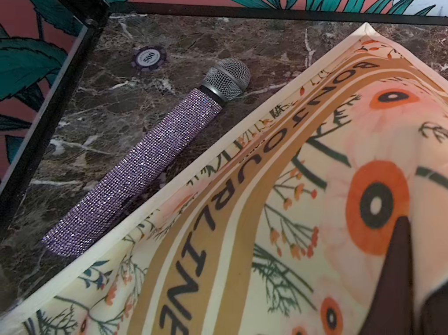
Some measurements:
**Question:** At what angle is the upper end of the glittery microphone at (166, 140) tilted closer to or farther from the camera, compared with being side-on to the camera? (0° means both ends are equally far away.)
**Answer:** 3 degrees closer

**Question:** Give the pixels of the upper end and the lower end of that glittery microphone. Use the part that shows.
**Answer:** (241, 62) and (55, 253)

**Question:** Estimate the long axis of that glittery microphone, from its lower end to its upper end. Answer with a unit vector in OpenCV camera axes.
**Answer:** x=0.60, y=-0.80, z=-0.04

